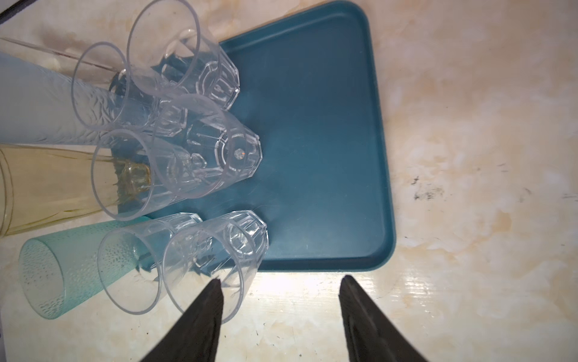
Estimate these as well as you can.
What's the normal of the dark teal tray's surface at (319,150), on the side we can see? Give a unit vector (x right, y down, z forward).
x=-0.25, y=0.05, z=-0.97
